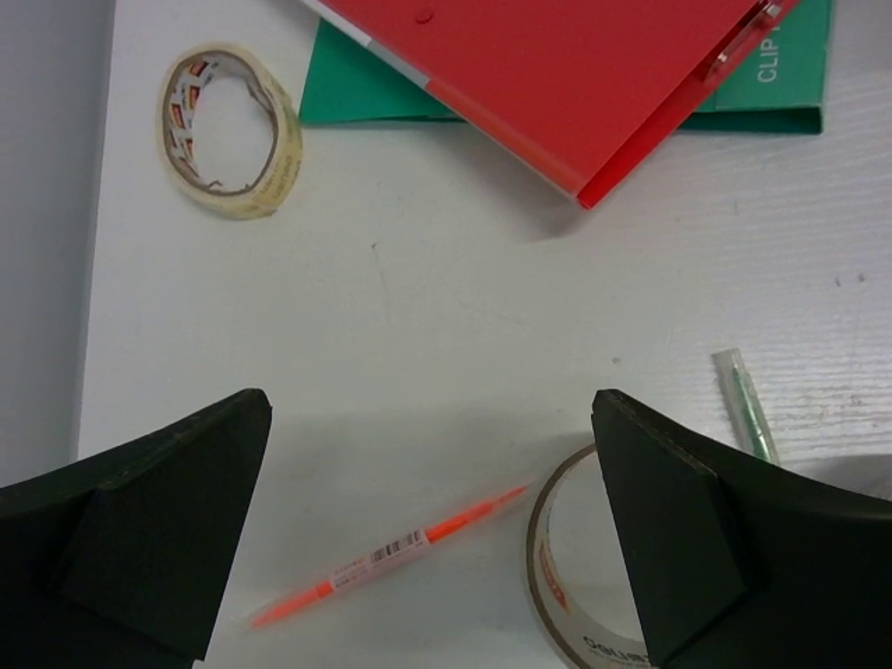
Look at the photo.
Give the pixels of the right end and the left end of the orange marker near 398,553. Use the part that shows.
528,487 and 252,625
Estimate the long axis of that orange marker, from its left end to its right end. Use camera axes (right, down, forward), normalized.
[0.86, -0.49, -0.16]
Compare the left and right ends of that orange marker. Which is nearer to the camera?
right
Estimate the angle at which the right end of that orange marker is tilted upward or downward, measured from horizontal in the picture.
up by 27 degrees
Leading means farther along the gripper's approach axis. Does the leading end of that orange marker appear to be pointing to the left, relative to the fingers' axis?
no
